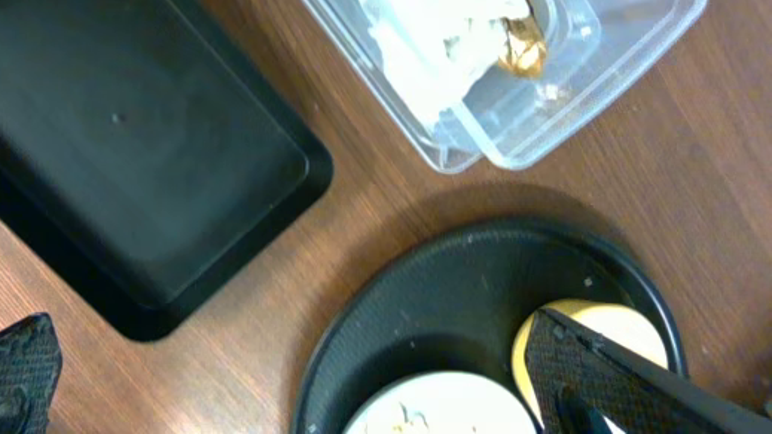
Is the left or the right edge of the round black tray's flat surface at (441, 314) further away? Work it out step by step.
Normal (right, down, forward): x=0.35, y=0.18, z=-0.92
Result: right
